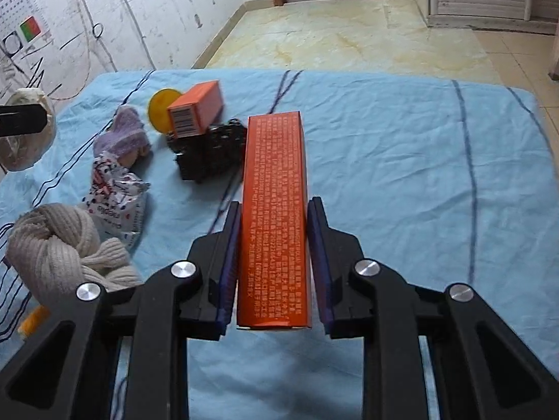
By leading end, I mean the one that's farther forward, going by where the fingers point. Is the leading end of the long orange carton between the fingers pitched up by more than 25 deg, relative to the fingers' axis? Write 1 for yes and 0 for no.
1
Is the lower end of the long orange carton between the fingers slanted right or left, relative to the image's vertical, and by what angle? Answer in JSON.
{"direction": "right", "degrees": 2}
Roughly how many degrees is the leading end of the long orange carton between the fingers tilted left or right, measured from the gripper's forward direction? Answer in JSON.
{"direction": "left", "degrees": 2}
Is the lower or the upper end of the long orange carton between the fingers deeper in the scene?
Upper
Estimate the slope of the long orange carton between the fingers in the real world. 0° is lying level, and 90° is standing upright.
8 deg
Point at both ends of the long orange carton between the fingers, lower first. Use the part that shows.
(279, 330) and (271, 112)
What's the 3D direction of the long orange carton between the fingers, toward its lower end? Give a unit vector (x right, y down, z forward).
(0.04, 0.90, -0.42)
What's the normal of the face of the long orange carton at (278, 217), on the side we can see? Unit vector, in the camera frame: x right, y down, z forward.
(-0.11, -0.42, -0.90)
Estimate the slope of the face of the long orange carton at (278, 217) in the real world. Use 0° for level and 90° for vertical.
10 deg
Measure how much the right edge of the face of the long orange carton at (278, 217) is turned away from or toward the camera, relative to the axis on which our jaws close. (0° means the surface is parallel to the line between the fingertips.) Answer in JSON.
{"direction": "toward", "degrees": 8}
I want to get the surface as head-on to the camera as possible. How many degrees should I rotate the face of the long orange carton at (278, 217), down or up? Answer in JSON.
{"turn": "down", "degrees": 24}
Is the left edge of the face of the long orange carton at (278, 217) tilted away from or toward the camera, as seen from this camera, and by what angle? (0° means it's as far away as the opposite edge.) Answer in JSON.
{"direction": "away", "degrees": 7}
